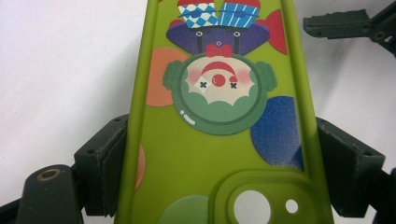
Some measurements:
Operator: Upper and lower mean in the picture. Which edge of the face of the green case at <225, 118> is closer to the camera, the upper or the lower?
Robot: lower
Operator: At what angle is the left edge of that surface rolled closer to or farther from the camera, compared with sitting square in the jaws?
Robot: 1° farther
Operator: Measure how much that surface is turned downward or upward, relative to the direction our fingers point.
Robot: 38° up
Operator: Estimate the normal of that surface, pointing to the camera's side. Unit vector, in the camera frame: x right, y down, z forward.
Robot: x=-0.02, y=-0.35, z=-0.94
